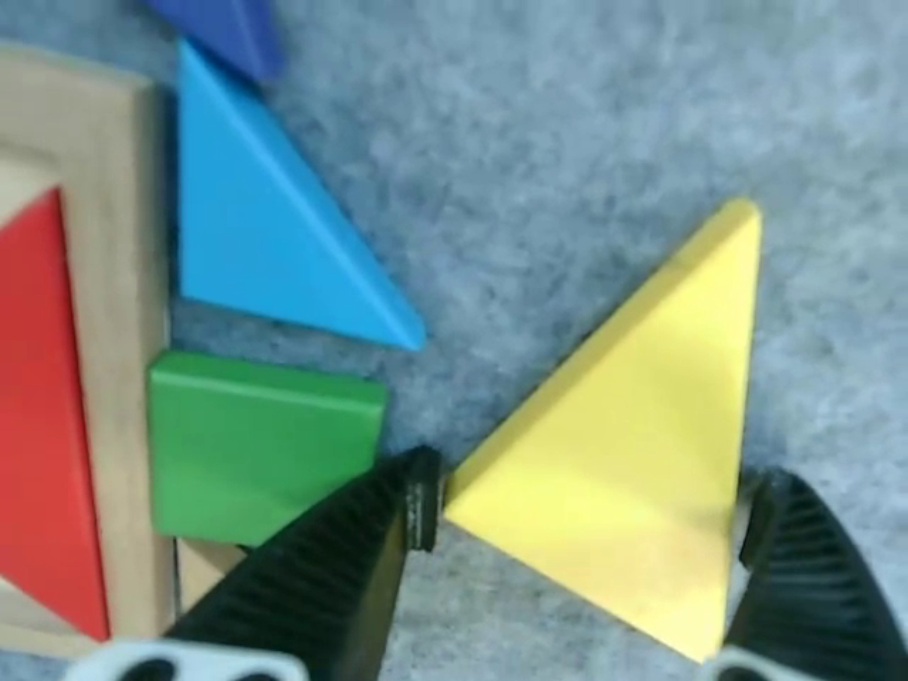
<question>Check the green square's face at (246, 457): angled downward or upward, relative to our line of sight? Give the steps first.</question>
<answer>Normal (right, down, forward): (-0.07, 0.49, -0.87)
Result: Downward.</answer>
